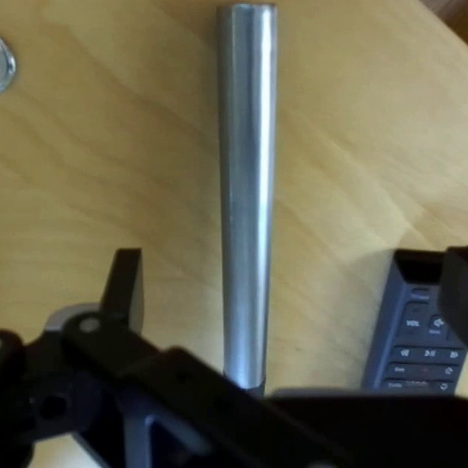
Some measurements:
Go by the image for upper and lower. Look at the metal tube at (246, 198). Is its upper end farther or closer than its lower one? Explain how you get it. Ends: upper (250, 3); lower (243, 392)
Axis, lower to upper (right, down, forward): [0.01, -0.90, -0.43]
Result: Closer
